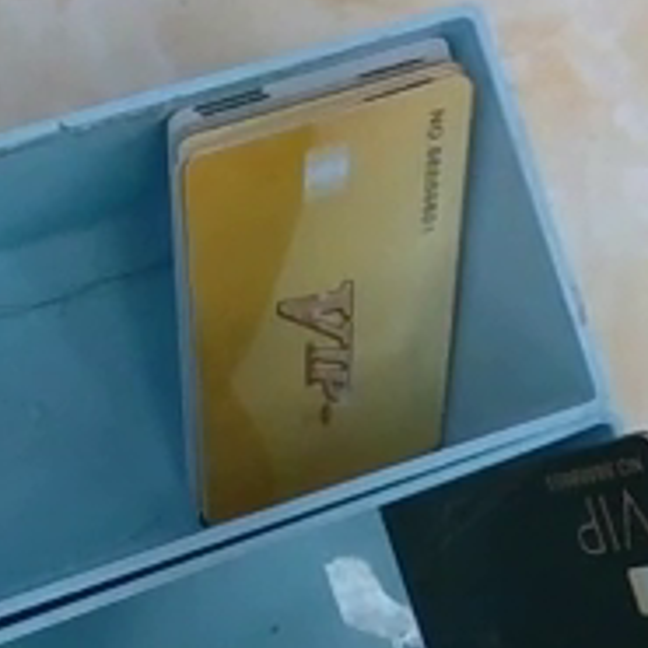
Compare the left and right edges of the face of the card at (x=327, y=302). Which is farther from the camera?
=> right
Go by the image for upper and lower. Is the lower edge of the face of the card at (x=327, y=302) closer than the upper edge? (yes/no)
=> no
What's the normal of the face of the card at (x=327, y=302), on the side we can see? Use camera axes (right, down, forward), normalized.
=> (0.45, 0.54, -0.71)
